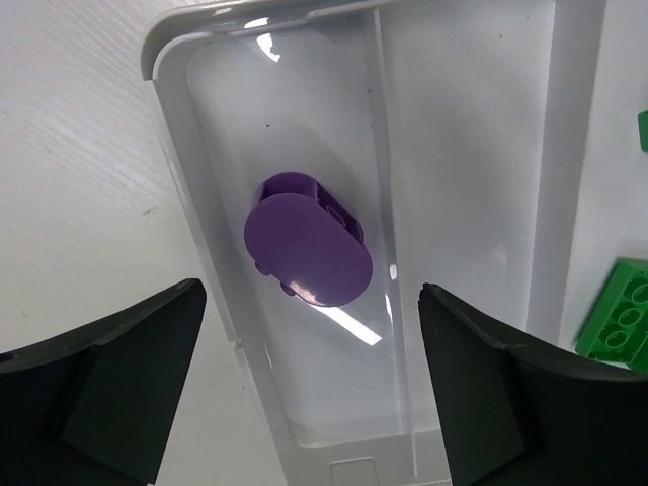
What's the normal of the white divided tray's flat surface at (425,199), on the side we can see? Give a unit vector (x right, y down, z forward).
(0.03, 0.45, -0.89)
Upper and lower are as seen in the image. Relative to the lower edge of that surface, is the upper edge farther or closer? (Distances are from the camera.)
Closer.
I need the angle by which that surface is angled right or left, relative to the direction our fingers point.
3° right.
